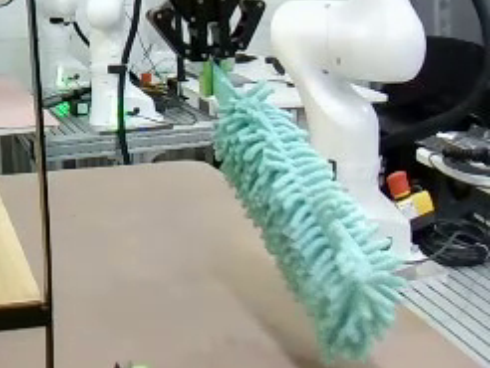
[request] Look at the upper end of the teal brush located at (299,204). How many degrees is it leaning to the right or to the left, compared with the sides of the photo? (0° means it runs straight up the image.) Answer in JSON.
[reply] {"direction": "left", "degrees": 31}
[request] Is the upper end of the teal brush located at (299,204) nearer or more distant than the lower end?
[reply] more distant
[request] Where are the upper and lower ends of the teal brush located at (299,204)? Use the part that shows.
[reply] (208,67) and (379,348)
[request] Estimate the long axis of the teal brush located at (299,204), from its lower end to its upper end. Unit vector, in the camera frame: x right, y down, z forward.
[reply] (-0.39, -0.64, 0.66)
